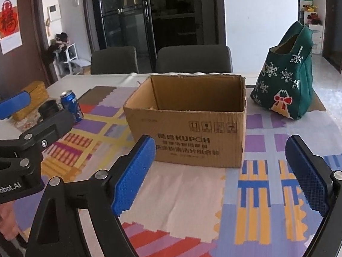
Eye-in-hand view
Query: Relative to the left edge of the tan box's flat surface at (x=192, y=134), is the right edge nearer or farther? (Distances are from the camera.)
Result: Nearer.
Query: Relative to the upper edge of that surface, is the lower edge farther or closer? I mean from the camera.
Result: Farther.
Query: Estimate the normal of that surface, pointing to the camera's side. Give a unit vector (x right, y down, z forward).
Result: (-0.31, 0.66, -0.68)
